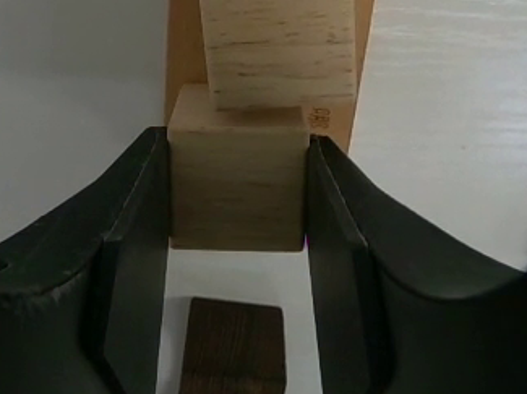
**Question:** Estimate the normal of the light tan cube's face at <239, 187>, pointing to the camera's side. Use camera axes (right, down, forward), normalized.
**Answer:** (-0.01, 0.48, -0.88)

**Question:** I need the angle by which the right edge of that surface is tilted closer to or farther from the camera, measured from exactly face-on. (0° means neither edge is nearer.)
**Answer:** Closer by 3 deg.

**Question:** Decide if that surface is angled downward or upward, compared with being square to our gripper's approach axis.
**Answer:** Up.

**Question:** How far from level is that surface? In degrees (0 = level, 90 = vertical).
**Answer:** 4 deg.

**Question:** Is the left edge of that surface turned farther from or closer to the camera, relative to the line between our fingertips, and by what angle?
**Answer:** Farther by 2 deg.

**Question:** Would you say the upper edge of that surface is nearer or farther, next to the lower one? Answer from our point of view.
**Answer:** Nearer.

